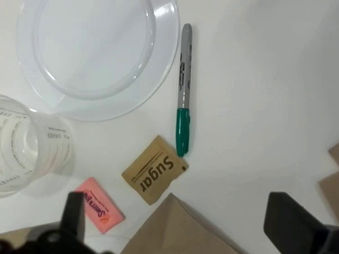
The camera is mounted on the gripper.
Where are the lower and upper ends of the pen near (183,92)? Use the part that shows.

(180,156) and (187,23)

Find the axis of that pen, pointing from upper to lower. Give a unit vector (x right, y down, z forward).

[-0.04, 1.00, -0.08]

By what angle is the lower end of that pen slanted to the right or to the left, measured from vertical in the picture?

3 deg left

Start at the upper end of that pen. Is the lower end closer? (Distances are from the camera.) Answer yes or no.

yes

